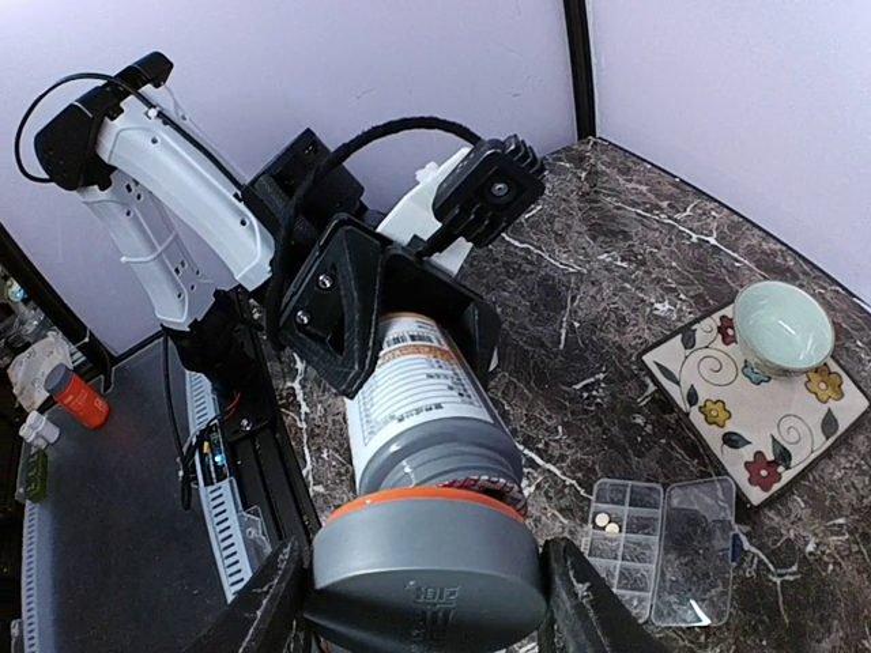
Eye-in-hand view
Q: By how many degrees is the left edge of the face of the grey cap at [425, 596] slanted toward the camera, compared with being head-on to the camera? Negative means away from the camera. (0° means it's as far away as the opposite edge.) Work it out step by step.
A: Normal (right, down, forward): [0.04, 0.38, -0.92]
Result: 2
